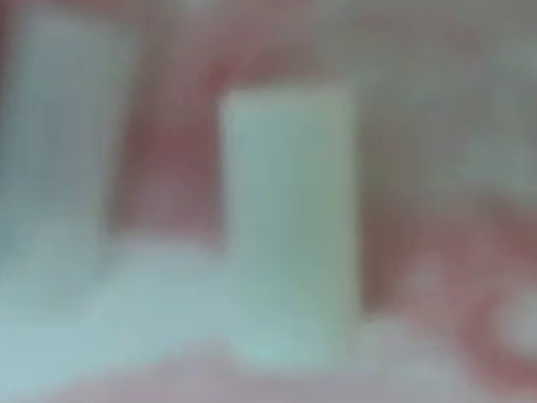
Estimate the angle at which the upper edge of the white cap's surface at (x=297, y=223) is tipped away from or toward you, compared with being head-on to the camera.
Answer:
toward by 5 deg
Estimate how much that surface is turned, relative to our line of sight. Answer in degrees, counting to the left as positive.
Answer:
3
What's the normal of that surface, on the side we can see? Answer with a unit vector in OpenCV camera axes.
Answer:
[-0.07, 0.08, -0.99]
